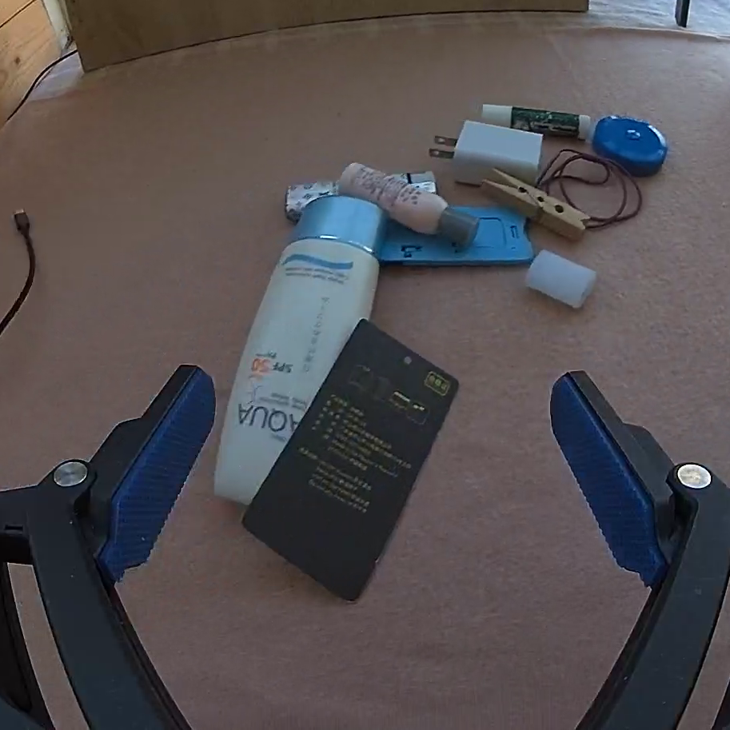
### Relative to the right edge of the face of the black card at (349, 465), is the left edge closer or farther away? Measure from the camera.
closer

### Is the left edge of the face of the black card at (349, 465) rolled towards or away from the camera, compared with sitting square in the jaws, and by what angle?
towards by 20°

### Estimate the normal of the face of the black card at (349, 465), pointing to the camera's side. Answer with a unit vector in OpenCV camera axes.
x=0.32, y=-0.24, z=-0.92

